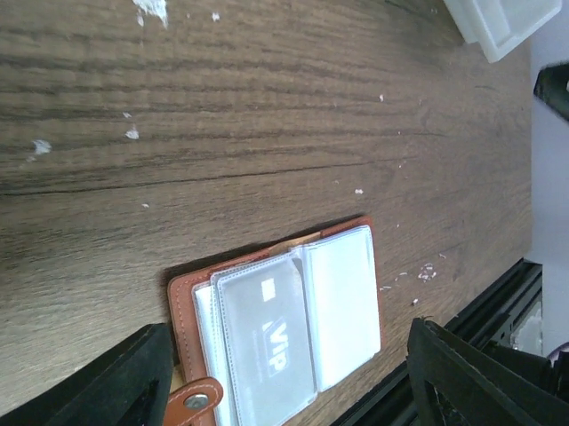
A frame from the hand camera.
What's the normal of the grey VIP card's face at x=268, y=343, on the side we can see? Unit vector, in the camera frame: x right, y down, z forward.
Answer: (0.66, 0.02, -0.75)
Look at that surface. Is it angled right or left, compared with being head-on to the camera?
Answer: Right
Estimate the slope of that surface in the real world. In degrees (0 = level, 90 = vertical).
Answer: 1 deg
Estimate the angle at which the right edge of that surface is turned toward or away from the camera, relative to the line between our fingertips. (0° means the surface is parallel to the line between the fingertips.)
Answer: Away from the camera by 42 deg
